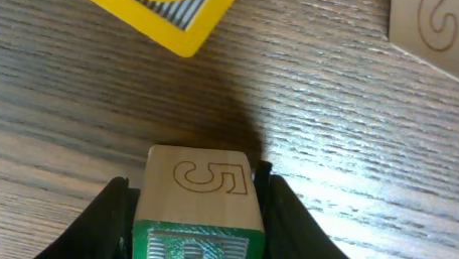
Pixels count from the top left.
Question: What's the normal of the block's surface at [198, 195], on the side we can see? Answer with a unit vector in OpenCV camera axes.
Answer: (0.11, -0.83, -0.54)

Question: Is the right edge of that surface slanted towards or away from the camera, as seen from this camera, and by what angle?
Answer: 6° away from the camera

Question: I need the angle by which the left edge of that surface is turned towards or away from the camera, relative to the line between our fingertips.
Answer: 2° towards the camera

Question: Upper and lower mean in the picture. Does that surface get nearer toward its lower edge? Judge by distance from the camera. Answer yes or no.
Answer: yes

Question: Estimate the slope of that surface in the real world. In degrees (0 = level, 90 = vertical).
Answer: 87°

